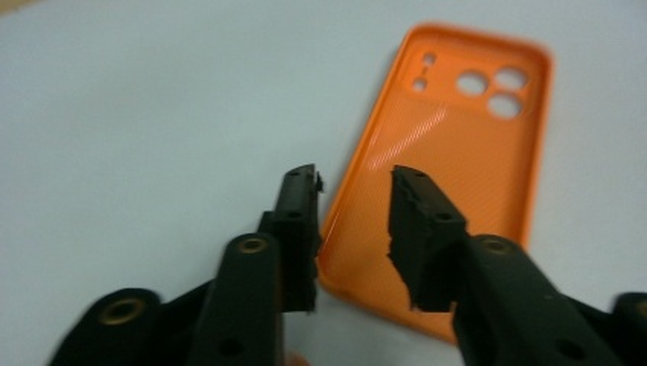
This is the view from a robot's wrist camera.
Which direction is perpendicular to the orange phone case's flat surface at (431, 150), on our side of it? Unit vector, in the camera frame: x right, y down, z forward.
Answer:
[-0.05, -0.47, -0.88]
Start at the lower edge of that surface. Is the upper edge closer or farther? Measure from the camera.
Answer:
Farther.
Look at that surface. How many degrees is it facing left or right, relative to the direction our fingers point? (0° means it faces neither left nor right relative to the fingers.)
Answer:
4 degrees left.
